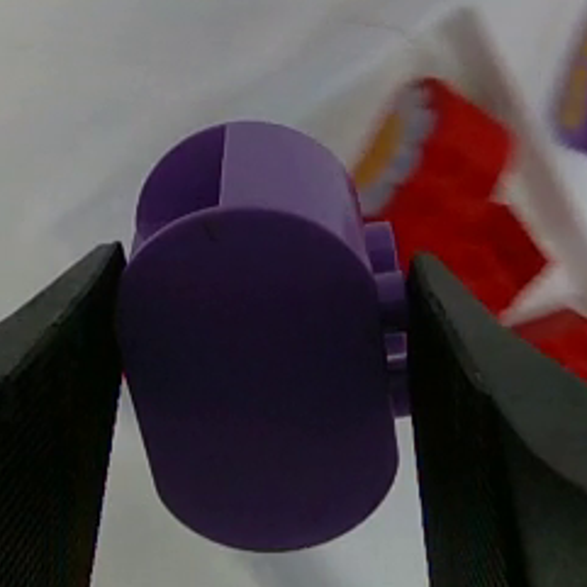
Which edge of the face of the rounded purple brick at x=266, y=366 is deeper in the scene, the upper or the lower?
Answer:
lower
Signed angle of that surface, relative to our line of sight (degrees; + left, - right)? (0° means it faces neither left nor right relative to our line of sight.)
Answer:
2
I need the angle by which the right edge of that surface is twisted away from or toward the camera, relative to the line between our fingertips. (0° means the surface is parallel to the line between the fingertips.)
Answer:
1 degree away
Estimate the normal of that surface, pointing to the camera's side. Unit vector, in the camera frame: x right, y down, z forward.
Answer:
(0.00, 0.44, -0.90)
